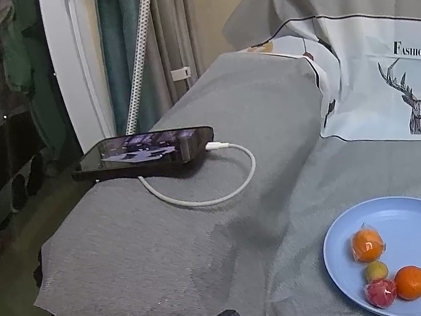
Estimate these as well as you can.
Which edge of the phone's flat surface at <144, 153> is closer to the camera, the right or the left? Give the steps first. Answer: Normal (right, down, forward): x=-0.21, y=-0.85, z=-0.48
Result: the right edge
